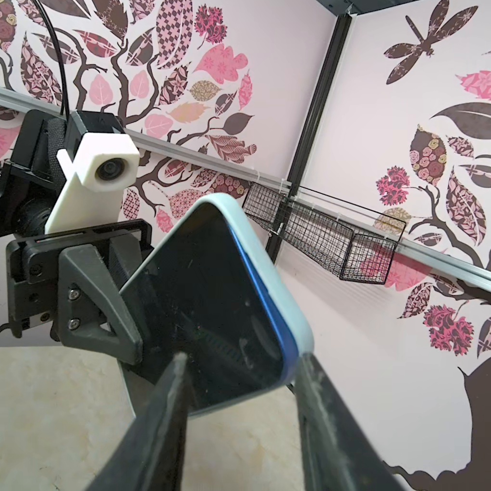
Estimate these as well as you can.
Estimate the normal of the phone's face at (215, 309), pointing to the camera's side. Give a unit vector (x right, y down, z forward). x=-0.69, y=0.18, z=-0.70
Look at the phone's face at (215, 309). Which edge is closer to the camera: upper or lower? Upper.
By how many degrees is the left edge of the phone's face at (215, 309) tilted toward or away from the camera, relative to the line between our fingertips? 45° away.
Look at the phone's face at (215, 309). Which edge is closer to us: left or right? Right.
